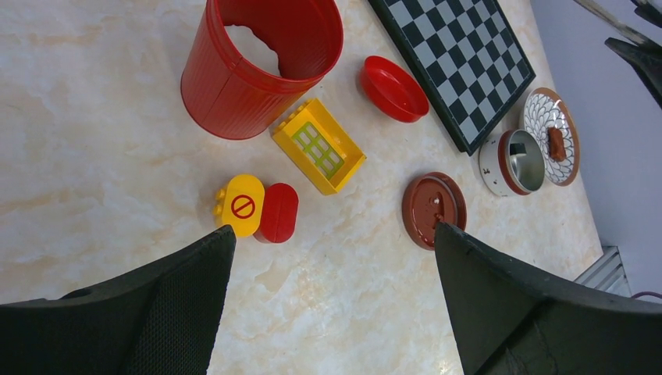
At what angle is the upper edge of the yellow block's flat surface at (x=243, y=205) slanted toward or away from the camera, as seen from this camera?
7 degrees away
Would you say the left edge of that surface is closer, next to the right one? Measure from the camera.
Yes
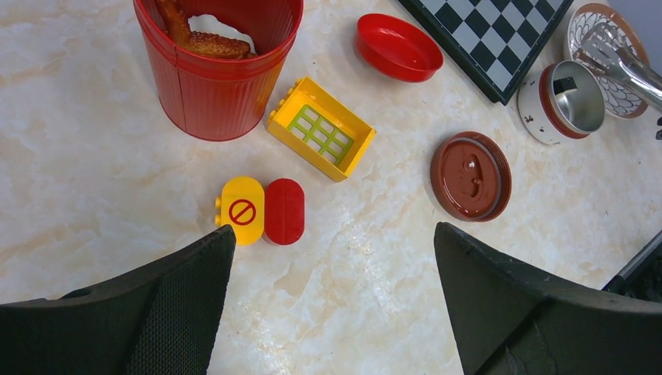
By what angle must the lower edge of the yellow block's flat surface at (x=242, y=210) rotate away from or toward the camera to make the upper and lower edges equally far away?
Turn it 7 degrees away from the camera
